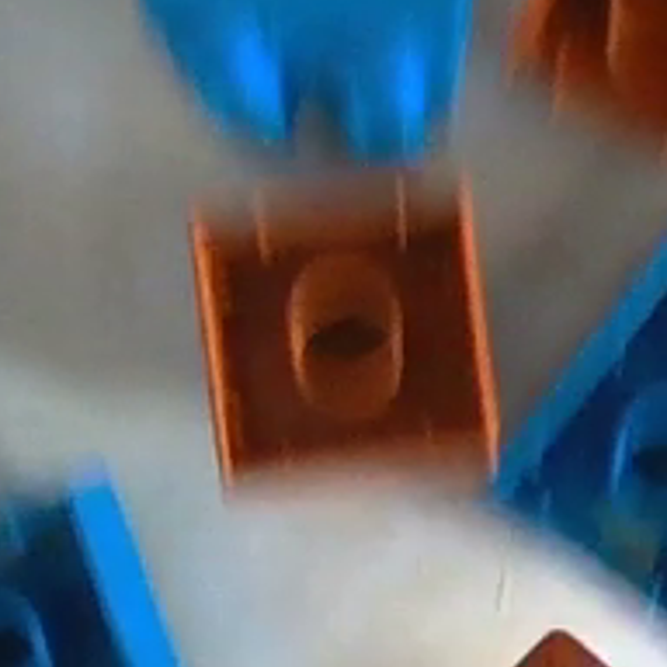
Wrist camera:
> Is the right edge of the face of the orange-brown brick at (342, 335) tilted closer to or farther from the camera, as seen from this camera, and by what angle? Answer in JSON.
{"direction": "closer", "degrees": 6}
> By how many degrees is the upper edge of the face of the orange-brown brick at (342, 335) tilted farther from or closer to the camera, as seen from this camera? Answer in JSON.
{"direction": "farther", "degrees": 1}
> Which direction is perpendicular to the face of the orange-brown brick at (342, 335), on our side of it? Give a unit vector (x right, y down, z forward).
[-0.10, -0.02, -0.99]
